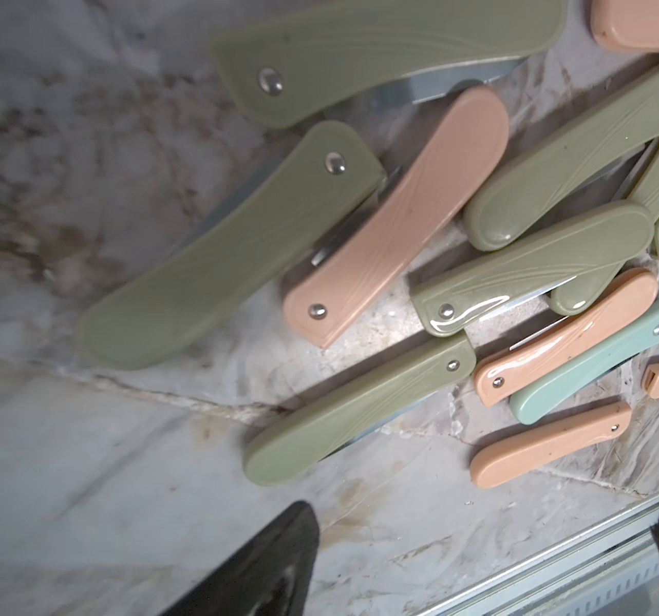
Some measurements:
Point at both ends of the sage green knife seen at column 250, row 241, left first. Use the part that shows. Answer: column 101, row 366 and column 365, row 144
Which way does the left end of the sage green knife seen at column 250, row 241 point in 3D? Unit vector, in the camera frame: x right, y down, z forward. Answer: (-0.72, 0.63, 0.28)
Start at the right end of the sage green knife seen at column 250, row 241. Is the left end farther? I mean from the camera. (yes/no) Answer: Yes
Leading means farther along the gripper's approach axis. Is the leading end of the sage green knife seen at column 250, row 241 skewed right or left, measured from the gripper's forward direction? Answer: Right
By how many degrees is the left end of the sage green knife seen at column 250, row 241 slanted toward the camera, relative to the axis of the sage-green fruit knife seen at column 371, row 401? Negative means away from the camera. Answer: 0
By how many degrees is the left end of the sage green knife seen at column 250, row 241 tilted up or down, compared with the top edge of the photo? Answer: 40 deg down
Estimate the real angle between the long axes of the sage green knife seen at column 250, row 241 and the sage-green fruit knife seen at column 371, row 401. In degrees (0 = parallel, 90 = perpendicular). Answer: 12 deg
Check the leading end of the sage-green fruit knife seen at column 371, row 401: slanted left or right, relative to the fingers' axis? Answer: Right
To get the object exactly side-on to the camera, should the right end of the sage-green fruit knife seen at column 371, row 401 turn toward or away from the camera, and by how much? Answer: Turn it 16 deg away from the camera
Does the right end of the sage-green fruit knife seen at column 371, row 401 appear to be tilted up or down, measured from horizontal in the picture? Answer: Up
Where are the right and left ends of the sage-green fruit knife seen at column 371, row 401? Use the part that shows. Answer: column 469, row 343 and column 245, row 475
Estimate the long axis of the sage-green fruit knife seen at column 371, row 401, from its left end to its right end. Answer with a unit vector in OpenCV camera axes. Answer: (0.85, -0.48, -0.23)
